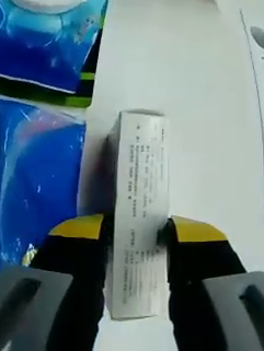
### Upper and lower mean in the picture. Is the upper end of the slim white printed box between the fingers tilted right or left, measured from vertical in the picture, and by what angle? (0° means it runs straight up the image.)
1 degree right.

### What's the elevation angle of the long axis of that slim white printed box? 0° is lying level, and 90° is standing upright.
15 degrees.

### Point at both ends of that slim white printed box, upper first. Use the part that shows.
(141, 110) and (137, 319)

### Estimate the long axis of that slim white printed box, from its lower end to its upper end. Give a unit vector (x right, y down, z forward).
[0.03, -0.96, 0.28]

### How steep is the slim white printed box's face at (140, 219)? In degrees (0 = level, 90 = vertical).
17 degrees.

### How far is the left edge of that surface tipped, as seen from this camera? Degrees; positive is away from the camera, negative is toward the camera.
-15

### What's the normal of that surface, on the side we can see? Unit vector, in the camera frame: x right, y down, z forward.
[0.23, -0.29, -0.93]

